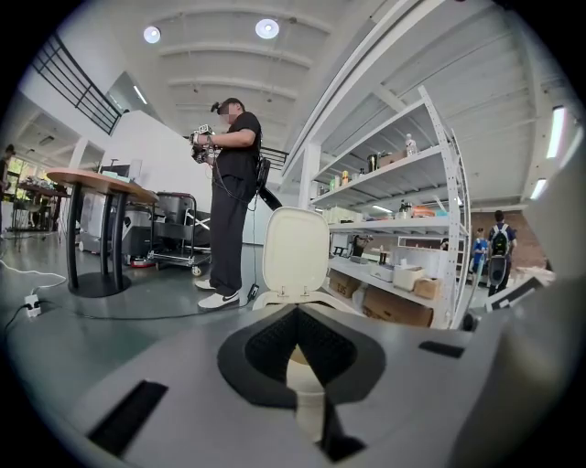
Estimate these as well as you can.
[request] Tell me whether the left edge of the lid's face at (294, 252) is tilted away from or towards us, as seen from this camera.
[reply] Towards us
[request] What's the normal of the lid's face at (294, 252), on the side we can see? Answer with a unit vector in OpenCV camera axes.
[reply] (0.29, -0.09, -0.95)
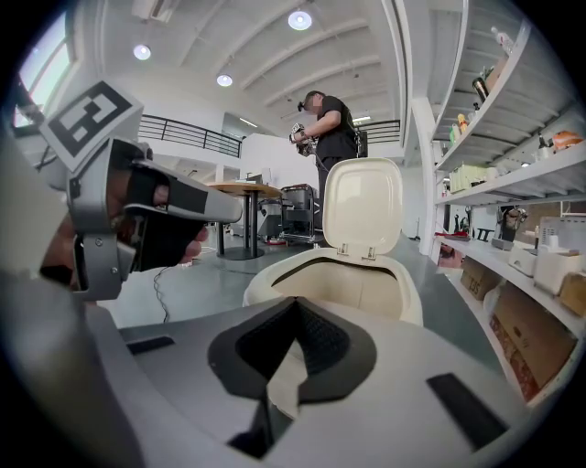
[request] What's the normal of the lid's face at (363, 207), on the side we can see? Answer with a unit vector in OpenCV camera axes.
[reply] (-0.59, 0.00, -0.81)
